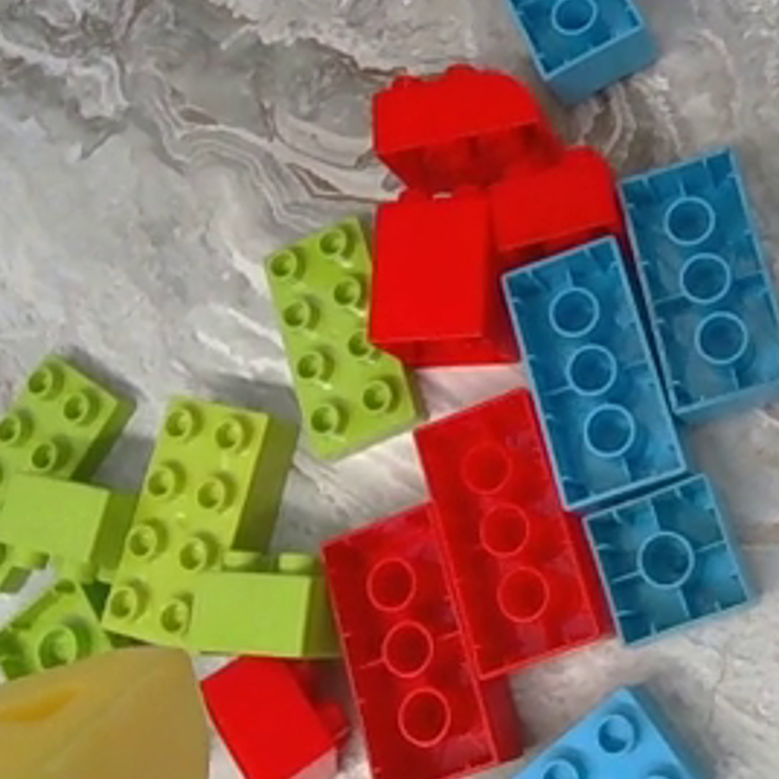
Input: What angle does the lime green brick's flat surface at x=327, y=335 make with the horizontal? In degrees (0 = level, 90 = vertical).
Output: 0 degrees
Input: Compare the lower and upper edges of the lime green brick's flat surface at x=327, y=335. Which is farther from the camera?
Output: Upper
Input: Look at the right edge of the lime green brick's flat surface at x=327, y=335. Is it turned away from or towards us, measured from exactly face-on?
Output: Towards
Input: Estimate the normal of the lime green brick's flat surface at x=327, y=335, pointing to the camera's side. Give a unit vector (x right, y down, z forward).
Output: (-0.41, -0.20, -0.89)
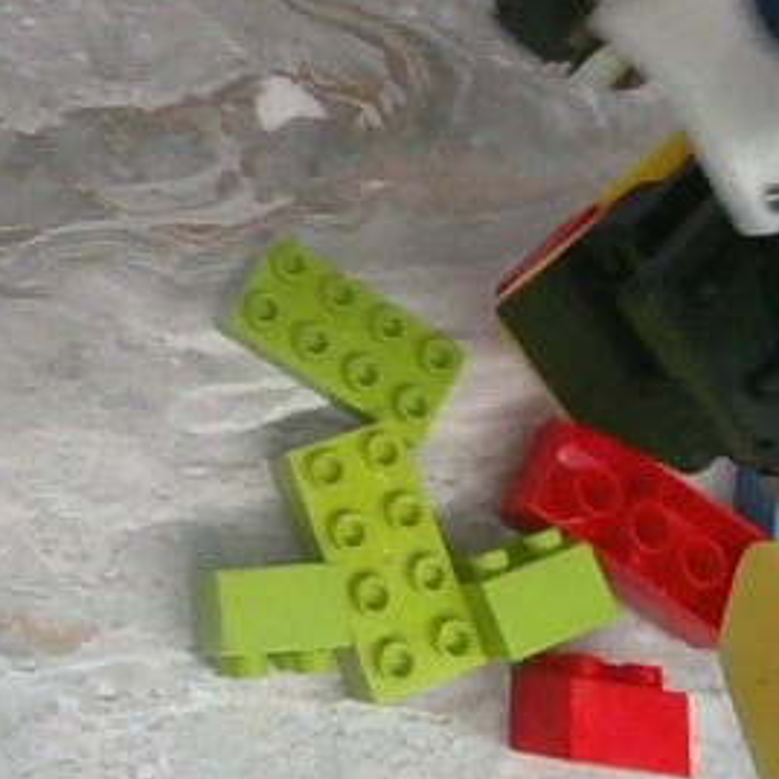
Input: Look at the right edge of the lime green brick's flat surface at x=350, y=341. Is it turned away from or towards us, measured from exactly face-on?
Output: Away
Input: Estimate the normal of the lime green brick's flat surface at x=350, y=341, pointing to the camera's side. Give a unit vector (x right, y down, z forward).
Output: (0.32, -0.16, -0.93)
